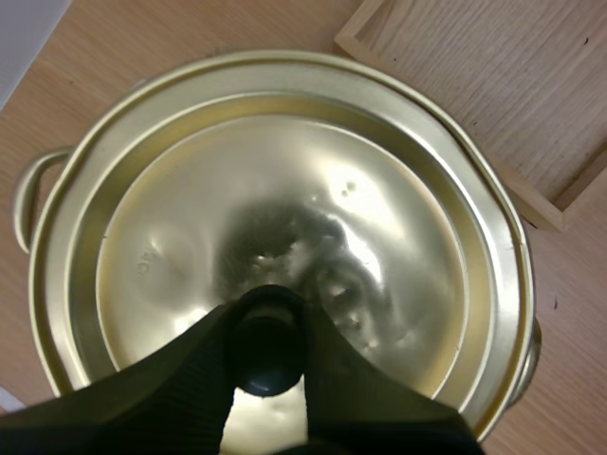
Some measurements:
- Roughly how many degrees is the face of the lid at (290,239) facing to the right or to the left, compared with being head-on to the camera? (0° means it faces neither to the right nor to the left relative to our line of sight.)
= left by 6°
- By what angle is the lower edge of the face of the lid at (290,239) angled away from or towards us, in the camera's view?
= away by 9°
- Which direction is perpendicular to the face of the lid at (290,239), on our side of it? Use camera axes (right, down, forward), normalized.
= (-0.07, 0.13, -0.99)
